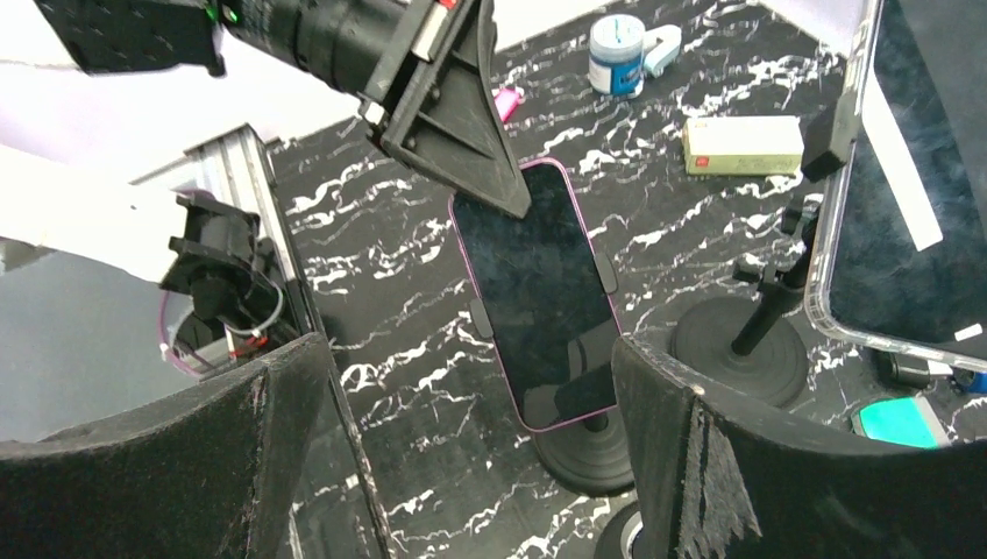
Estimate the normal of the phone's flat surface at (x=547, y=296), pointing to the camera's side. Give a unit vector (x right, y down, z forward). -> (0.05, -0.01, -1.00)
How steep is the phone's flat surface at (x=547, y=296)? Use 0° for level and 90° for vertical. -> 33 deg
